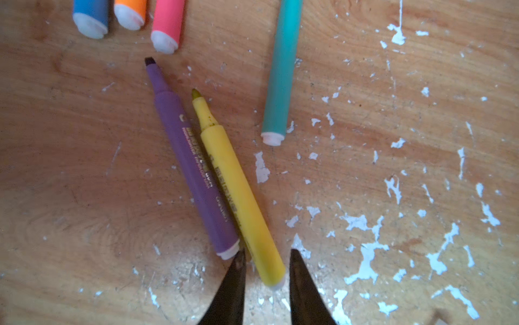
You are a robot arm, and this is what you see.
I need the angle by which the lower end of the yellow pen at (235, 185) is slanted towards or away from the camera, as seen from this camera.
0°.

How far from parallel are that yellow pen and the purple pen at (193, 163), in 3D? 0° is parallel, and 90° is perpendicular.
3°.

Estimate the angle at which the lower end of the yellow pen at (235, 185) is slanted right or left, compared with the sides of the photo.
24° right.

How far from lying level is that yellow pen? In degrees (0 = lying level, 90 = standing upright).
3°.

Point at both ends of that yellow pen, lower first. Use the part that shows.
(280, 287) and (193, 89)

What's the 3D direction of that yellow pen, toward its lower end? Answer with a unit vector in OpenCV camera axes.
[0.43, 0.90, -0.04]

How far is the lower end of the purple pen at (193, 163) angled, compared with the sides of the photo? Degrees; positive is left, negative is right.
-23

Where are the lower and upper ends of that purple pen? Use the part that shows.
(233, 256) and (148, 57)

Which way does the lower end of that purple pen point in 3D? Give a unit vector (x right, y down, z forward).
[0.42, 0.91, 0.01]

